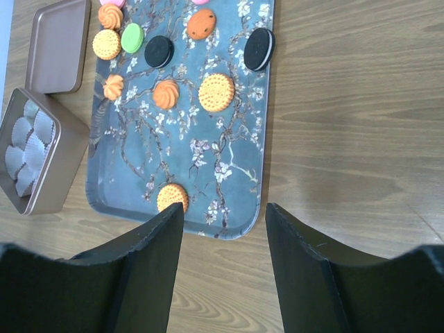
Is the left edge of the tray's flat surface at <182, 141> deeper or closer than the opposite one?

deeper

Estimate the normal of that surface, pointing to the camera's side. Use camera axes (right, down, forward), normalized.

x=-0.49, y=-0.06, z=-0.87

